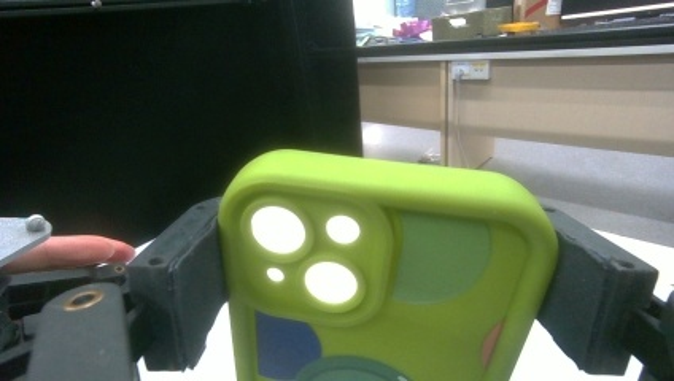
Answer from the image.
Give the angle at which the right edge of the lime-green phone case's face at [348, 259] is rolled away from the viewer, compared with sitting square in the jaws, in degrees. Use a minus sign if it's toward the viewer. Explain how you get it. Normal (right, down, forward): [-0.12, 0.30, -0.95]
Line between the fingertips: [1.00, 0.01, 0.01]
Result: -7
